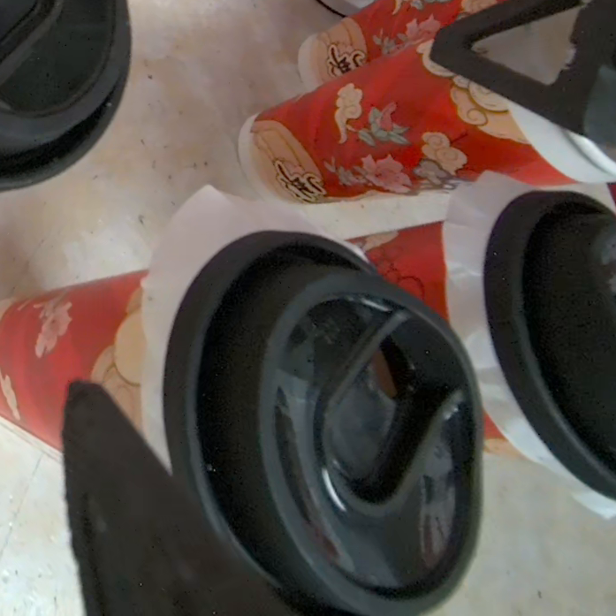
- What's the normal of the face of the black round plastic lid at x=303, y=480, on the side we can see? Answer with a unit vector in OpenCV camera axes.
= x=0.75, y=-0.07, z=-0.66
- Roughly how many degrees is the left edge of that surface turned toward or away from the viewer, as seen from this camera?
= toward by 47 degrees
